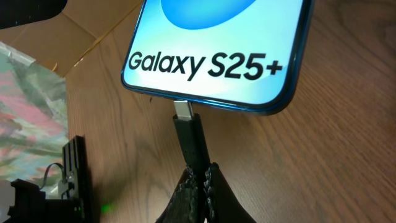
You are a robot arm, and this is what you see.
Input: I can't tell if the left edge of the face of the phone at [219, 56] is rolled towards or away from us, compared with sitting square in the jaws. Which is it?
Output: away
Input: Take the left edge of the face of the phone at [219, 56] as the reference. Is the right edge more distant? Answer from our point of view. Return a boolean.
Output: false
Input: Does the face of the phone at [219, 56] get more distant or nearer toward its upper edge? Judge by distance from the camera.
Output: more distant
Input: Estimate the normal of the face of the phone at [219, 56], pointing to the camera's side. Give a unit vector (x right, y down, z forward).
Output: x=-0.46, y=-0.22, z=-0.86
